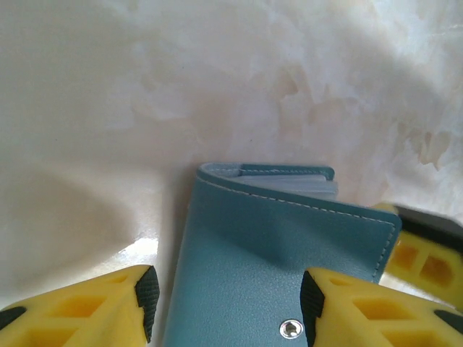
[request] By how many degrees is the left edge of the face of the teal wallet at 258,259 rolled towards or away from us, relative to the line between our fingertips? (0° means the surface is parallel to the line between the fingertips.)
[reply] Towards us by 1°
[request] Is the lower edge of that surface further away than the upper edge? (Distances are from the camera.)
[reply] Yes
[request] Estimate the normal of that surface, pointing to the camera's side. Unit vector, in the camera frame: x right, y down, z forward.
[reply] x=0.02, y=0.24, z=-0.97
